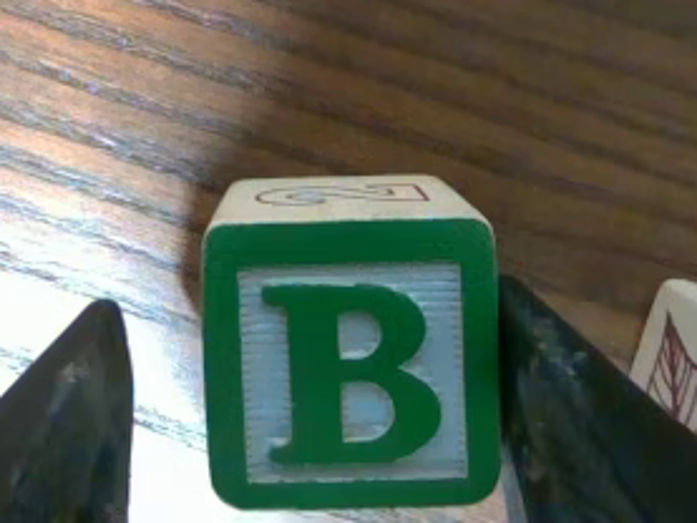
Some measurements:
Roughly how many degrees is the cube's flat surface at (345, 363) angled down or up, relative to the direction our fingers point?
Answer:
25 degrees up
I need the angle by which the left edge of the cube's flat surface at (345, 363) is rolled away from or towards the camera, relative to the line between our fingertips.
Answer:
0 degrees
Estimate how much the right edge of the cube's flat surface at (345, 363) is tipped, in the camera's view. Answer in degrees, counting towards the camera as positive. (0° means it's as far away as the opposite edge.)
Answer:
-4
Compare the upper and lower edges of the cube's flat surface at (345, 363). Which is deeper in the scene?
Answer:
lower
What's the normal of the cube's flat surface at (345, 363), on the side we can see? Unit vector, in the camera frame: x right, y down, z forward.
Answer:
[0.07, 0.23, -0.97]
